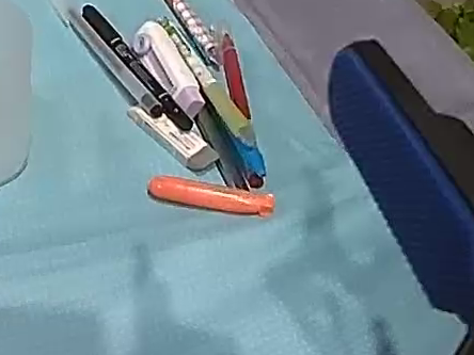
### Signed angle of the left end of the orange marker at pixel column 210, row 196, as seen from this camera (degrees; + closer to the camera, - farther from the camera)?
1

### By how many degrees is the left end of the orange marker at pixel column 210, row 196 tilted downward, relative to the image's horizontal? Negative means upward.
-11

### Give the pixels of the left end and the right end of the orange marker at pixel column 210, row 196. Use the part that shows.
column 148, row 184 and column 273, row 207

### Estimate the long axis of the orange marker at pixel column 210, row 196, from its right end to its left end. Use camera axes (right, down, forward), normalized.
x=-0.98, y=-0.20, z=-0.05

